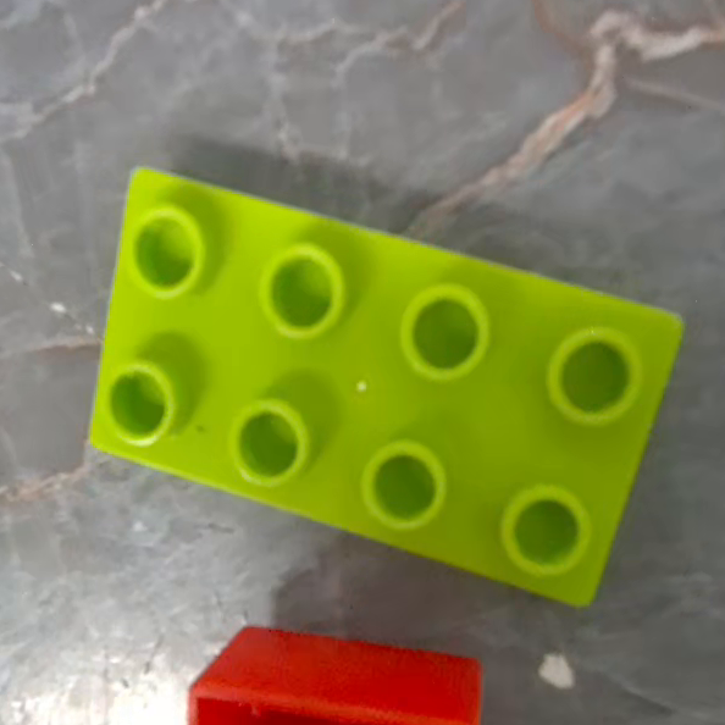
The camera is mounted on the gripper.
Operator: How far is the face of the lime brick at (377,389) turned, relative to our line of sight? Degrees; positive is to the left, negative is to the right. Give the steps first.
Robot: Normal (right, down, forward): x=-0.21, y=0.02, z=-0.98
Result: 11
